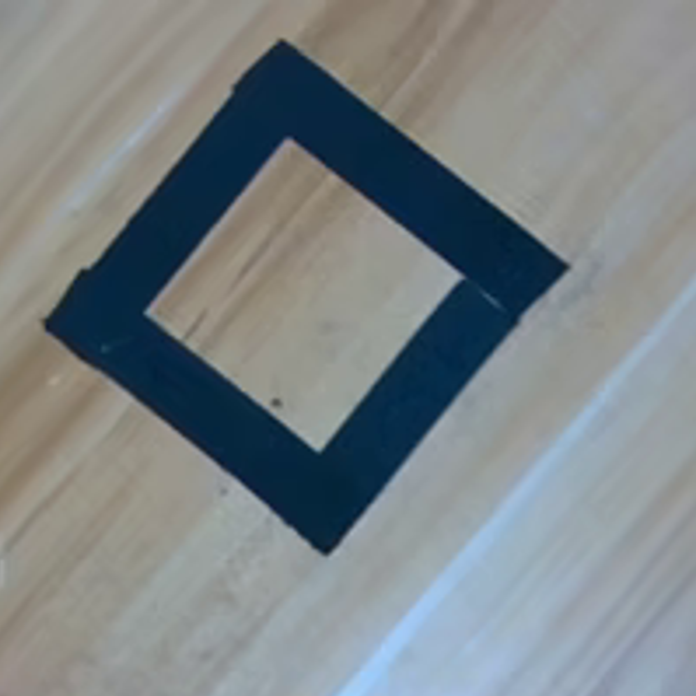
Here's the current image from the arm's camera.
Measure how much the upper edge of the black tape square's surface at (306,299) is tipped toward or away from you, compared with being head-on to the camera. away from me by 22 deg
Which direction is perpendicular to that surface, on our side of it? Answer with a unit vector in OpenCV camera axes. [0.10, -0.34, -0.94]
